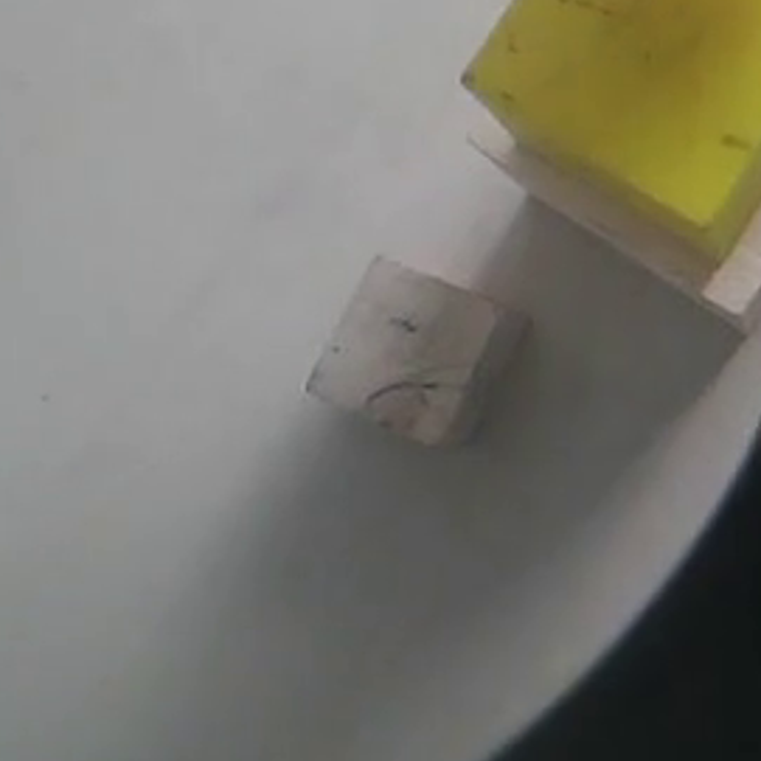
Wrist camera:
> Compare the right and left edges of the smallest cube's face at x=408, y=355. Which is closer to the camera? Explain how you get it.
Normal (right, down, forward): x=-0.27, y=-0.05, z=-0.96
Result: right
